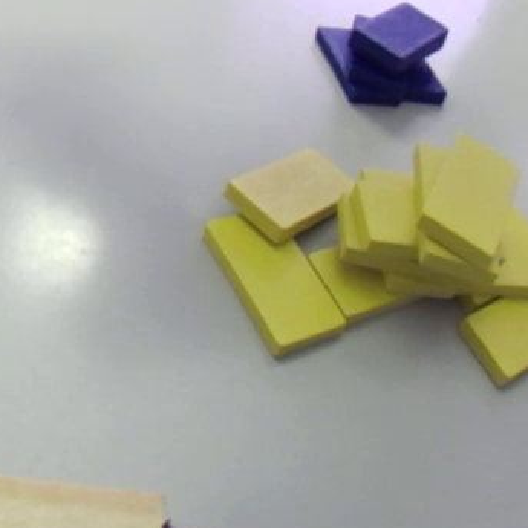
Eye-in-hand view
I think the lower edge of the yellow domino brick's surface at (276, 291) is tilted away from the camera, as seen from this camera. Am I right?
no
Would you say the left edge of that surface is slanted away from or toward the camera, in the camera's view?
toward the camera
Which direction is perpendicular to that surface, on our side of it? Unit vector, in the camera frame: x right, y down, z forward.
(0.18, -0.60, -0.78)
